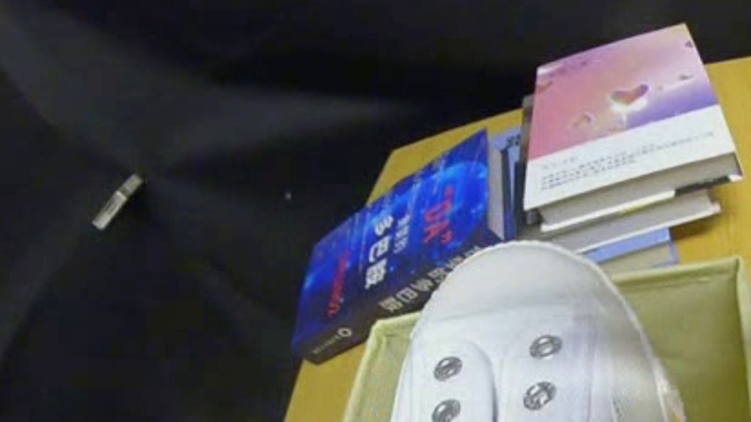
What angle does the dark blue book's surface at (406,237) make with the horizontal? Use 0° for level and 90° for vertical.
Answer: 10 degrees
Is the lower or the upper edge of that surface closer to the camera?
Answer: the lower edge
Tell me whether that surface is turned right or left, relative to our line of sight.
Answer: left
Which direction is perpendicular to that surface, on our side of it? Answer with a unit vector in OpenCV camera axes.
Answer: x=-0.73, y=-0.55, z=-0.41
